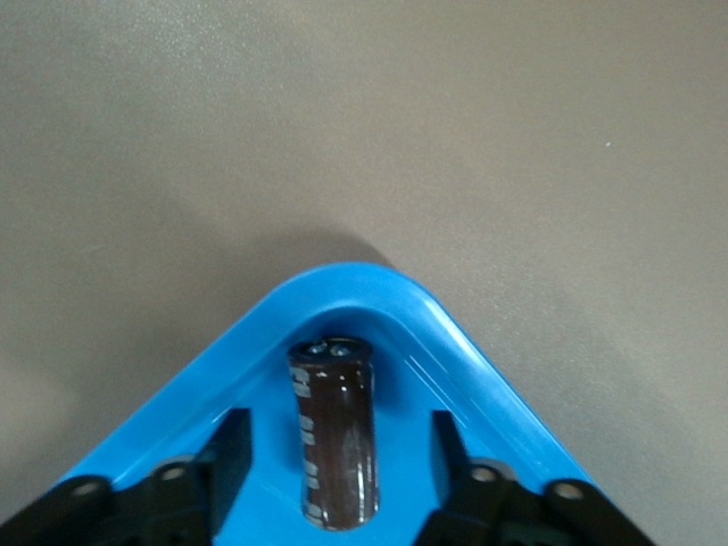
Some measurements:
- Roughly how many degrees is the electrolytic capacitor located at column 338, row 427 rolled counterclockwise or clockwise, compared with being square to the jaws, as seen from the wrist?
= 1 deg counterclockwise
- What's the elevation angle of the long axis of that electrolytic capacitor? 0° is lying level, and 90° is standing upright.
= 0 deg
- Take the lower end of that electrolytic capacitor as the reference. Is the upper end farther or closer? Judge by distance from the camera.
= closer
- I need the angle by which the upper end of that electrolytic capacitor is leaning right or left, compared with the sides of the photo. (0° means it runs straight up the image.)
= 3 deg left
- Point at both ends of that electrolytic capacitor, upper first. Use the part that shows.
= column 332, row 336 and column 344, row 530
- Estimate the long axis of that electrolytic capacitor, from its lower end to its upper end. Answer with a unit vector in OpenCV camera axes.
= (-0.04, -0.98, -0.17)
